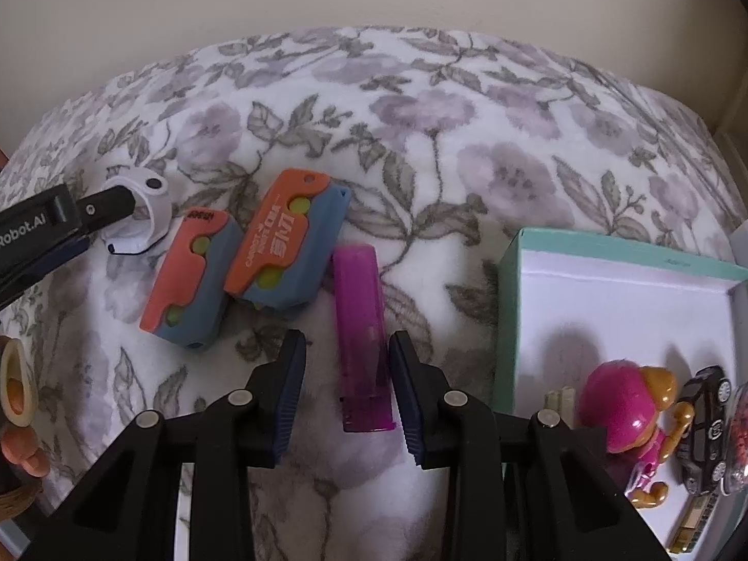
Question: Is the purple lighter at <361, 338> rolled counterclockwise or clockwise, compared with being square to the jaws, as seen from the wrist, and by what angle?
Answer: 5 degrees CCW

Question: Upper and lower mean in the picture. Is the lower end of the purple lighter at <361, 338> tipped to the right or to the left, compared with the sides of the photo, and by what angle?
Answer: 5 degrees right

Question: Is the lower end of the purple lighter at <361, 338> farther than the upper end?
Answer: nope

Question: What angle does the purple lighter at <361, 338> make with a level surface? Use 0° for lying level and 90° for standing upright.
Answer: 0 degrees

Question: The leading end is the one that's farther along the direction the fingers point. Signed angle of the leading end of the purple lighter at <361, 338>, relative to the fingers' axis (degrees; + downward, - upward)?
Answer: -48

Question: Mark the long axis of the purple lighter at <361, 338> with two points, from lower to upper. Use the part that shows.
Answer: <369, 432> and <353, 243>

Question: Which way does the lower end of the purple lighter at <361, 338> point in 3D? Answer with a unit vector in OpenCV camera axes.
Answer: (0.11, 0.92, -0.38)

